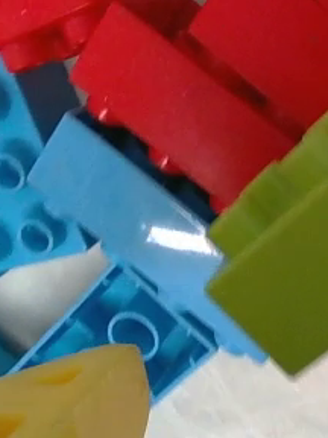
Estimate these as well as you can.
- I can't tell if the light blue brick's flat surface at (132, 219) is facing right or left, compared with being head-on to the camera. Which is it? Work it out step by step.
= Normal (right, down, forward): [-0.42, 0.38, -0.82]
Result: left
